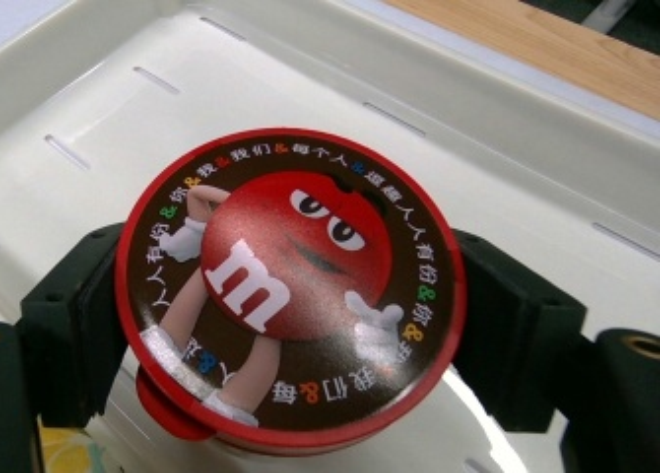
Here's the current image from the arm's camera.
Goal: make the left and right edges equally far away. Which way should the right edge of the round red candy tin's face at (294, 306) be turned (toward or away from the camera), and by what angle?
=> Turn it toward the camera by 7 degrees
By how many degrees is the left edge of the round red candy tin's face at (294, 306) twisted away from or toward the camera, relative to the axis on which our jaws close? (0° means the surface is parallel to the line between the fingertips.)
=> 0 degrees
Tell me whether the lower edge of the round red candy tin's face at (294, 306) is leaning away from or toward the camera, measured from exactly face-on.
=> Toward the camera
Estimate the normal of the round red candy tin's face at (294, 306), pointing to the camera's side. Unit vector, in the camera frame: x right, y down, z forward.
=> x=0.18, y=-0.47, z=-0.86
